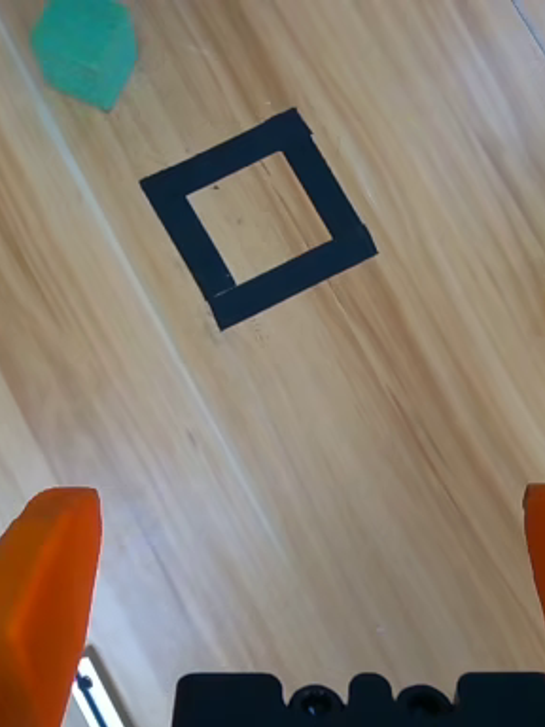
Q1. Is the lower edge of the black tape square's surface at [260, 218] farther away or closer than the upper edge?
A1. Closer.

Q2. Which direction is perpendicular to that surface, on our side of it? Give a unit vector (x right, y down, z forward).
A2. [0.02, -0.25, -0.97]

